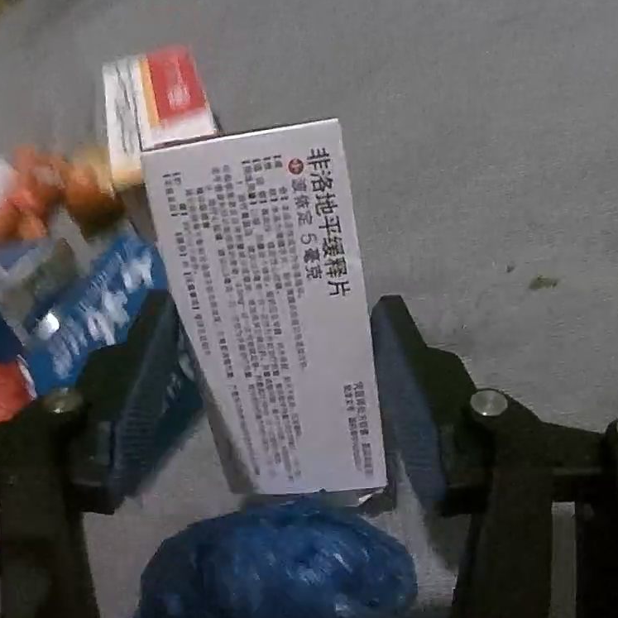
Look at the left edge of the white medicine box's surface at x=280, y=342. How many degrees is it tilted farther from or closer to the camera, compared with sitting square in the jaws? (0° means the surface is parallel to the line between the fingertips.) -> Farther by 1 deg.
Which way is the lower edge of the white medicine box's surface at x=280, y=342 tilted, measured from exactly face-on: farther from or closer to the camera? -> Farther.
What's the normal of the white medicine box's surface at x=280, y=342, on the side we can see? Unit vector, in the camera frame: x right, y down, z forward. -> x=0.06, y=0.35, z=-0.93
